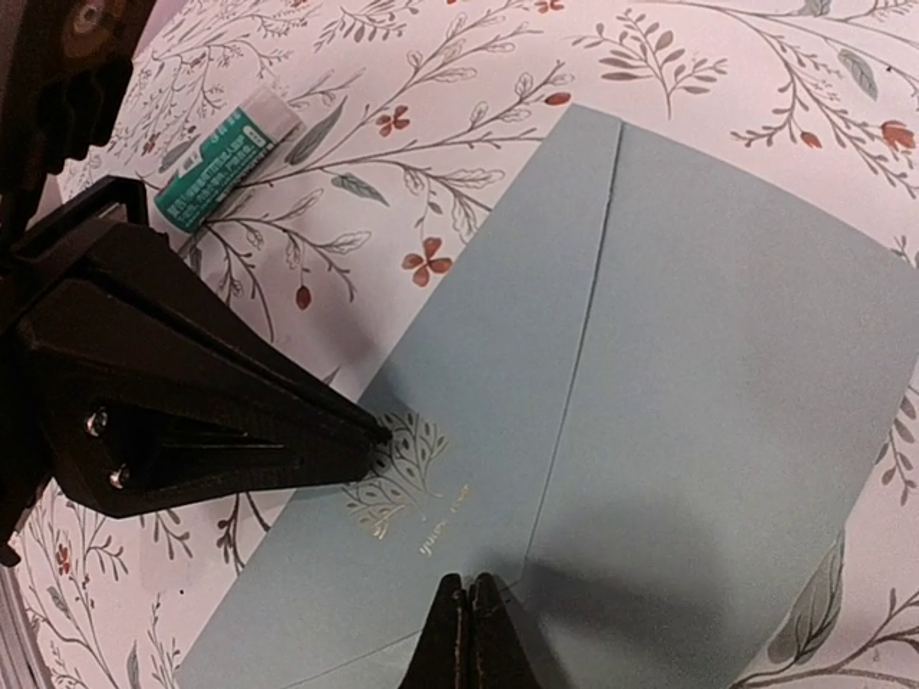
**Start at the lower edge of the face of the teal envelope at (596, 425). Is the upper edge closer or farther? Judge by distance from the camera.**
Farther.

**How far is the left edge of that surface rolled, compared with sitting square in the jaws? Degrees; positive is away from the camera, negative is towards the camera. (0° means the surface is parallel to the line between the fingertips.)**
20

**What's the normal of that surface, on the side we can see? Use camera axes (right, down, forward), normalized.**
x=-0.37, y=-0.32, z=-0.87

